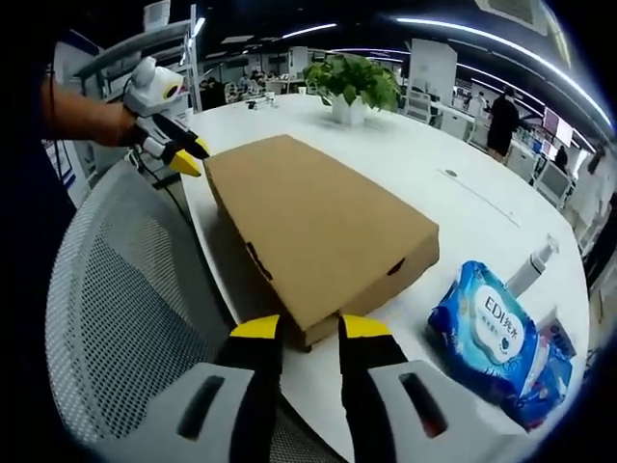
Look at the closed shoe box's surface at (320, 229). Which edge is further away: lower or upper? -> The upper edge.
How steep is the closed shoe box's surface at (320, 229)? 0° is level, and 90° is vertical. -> 1 deg.
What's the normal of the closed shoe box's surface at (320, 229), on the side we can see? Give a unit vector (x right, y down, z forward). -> [-0.03, -0.71, -0.71]
